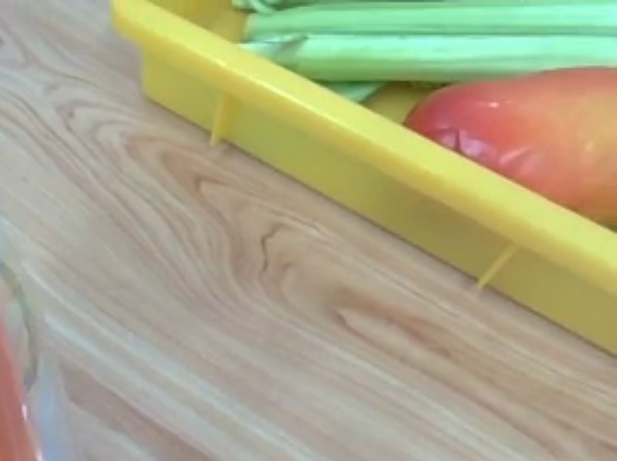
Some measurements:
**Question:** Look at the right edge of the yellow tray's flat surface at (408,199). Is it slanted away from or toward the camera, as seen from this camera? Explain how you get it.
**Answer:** Normal (right, down, forward): [-0.54, 0.75, -0.38]
Result: toward

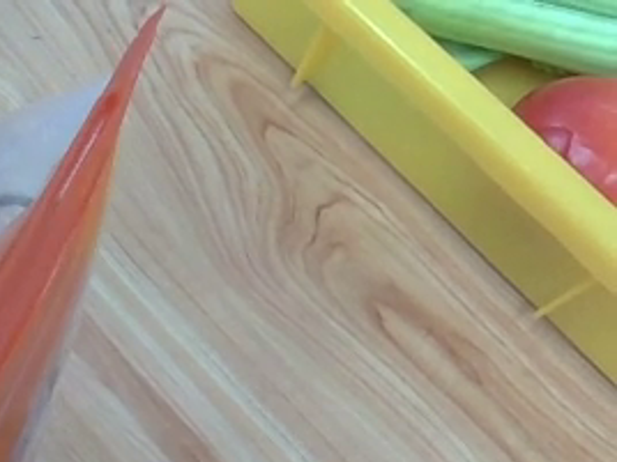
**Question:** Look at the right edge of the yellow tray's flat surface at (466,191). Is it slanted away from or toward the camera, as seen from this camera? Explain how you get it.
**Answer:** Normal (right, down, forward): [-0.72, 0.60, -0.35]
Result: toward

